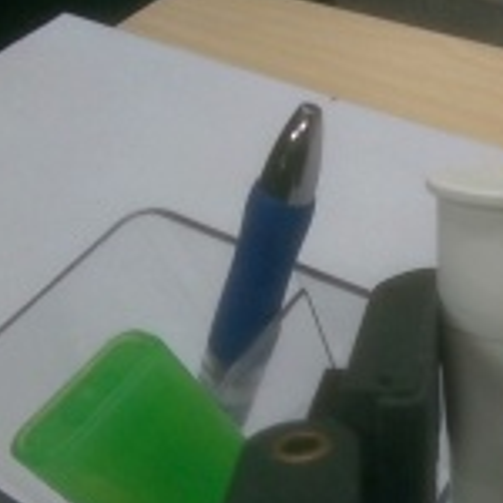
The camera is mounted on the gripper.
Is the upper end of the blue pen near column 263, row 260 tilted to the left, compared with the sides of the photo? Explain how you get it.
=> Ends: upper column 309, row 104; lower column 217, row 419
Result: no
